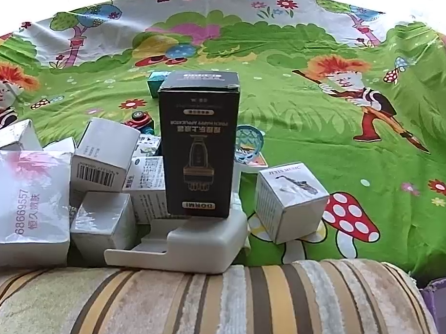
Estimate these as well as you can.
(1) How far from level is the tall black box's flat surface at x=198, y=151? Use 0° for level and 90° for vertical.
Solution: 81 deg
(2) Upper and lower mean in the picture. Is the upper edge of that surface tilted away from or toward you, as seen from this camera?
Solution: Toward
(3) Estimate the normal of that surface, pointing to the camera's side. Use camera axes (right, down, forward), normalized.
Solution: (-0.05, 0.52, -0.85)
